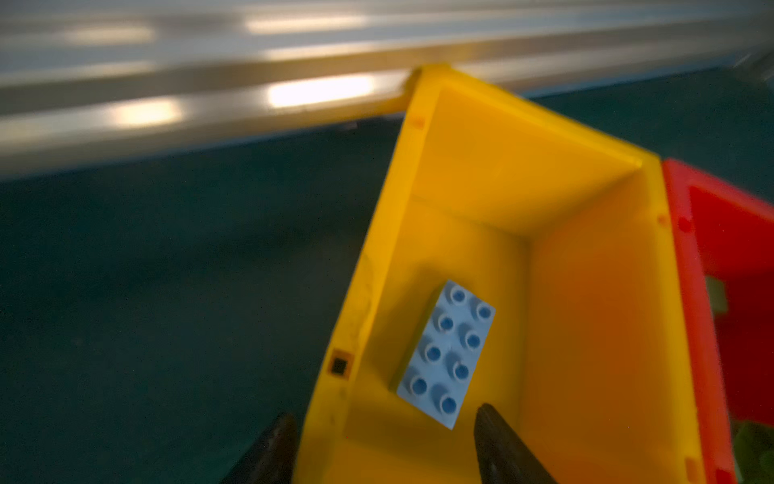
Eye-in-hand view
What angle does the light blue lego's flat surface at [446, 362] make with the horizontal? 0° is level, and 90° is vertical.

5 degrees.

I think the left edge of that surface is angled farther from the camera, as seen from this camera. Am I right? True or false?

False.

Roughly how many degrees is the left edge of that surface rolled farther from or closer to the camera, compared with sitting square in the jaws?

5 degrees closer.

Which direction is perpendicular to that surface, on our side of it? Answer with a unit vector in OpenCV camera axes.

x=0.11, y=-0.41, z=-0.91

